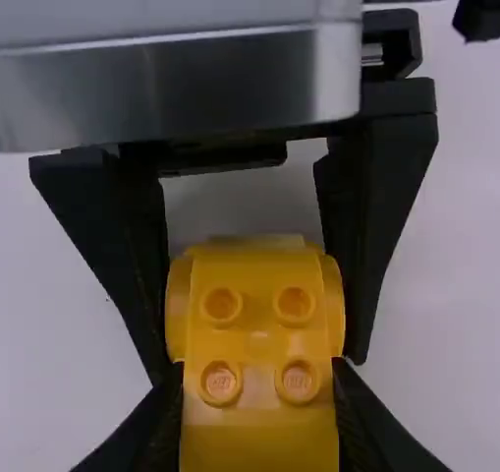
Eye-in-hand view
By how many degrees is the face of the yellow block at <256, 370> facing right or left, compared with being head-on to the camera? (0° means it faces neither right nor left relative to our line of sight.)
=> Right by 1°
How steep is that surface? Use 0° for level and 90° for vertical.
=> 5°
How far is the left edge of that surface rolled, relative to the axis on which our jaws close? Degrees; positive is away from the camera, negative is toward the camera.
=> -3
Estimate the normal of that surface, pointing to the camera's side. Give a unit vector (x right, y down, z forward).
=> x=0.01, y=-0.44, z=-0.90
